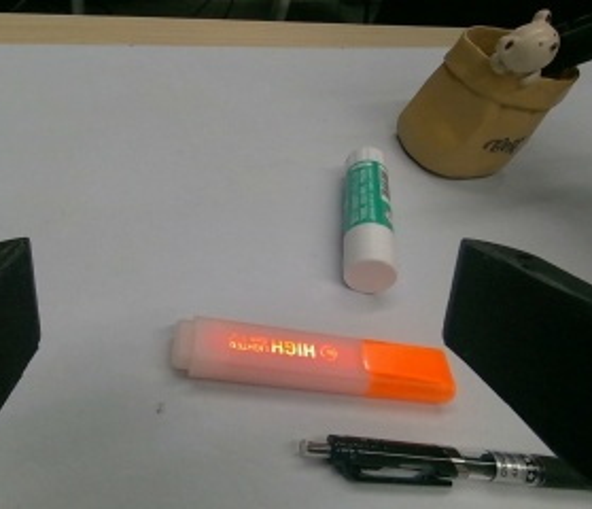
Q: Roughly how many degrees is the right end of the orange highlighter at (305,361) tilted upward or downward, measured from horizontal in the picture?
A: 7° down
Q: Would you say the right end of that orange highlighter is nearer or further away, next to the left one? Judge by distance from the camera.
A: further away
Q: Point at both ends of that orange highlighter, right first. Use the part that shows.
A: (455,379) and (172,344)
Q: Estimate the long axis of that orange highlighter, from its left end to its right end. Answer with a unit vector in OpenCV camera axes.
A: [0.94, 0.15, 0.30]
